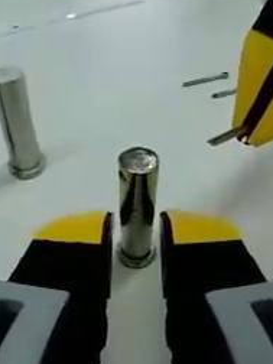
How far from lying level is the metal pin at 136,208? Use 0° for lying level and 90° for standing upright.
90 deg
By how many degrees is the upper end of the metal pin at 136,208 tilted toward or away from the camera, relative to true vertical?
0 deg
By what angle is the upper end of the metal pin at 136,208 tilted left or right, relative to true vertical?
0 deg
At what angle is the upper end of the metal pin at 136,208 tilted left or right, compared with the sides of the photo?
1 deg right
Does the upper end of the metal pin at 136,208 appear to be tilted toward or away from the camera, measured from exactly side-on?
toward
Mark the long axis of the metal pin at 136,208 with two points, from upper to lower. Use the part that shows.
138,148 and 135,267
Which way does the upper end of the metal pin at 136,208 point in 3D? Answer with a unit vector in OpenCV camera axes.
[0.01, -0.69, -0.72]
